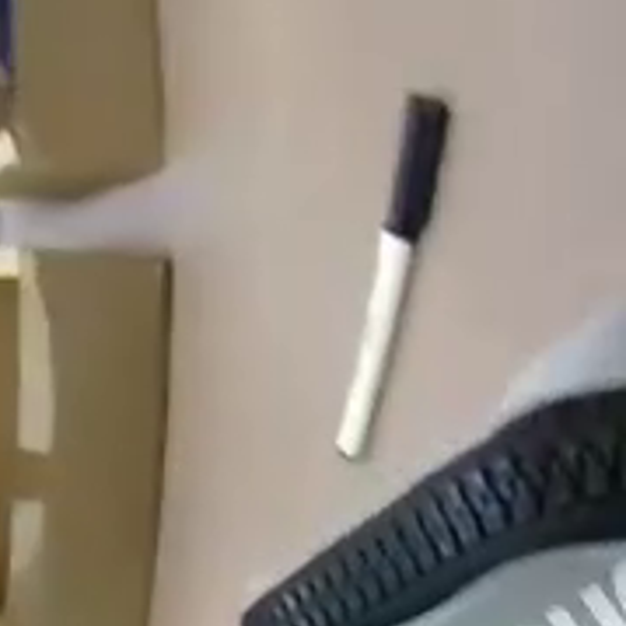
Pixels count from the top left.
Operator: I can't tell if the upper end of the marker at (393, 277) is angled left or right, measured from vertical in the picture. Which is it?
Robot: right
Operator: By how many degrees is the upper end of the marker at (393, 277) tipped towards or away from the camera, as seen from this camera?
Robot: 24° towards
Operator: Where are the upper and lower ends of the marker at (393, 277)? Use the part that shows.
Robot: (430, 96) and (345, 455)
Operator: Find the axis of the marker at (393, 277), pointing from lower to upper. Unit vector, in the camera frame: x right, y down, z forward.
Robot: x=0.23, y=-0.87, z=-0.44
